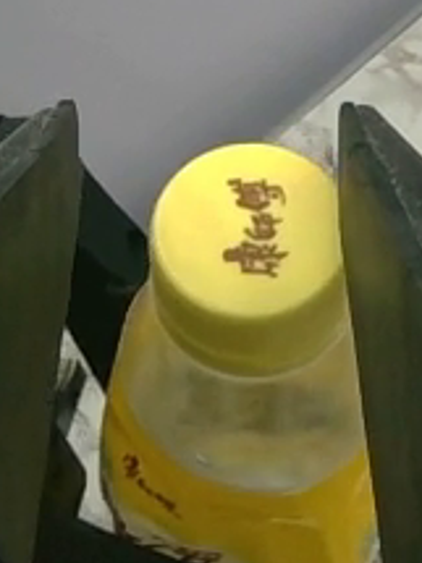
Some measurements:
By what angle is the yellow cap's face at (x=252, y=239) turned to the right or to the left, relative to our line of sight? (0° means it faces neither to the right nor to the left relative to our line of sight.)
0°
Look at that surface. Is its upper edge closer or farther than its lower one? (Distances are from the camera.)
farther
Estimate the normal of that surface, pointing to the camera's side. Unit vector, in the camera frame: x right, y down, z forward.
(-0.03, -0.44, -0.90)
